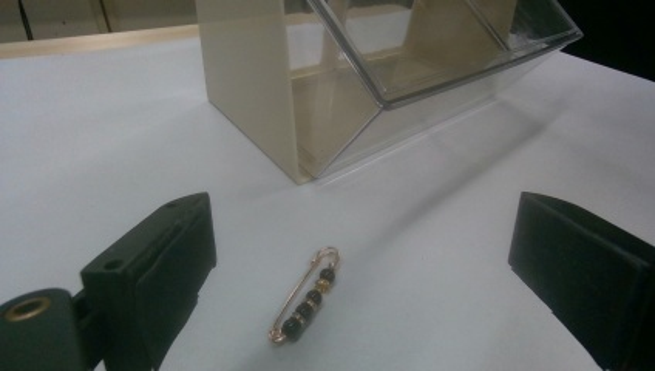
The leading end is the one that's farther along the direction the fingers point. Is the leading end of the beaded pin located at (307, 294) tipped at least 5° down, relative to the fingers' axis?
No.

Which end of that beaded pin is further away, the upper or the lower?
The upper end.

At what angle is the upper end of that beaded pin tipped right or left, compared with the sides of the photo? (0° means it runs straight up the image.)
30° right.

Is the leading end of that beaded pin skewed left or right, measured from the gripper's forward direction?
Right.

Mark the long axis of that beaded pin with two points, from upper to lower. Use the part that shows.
(334, 248) and (278, 345)

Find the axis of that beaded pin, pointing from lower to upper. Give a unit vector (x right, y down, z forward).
(0.41, -0.55, 0.73)

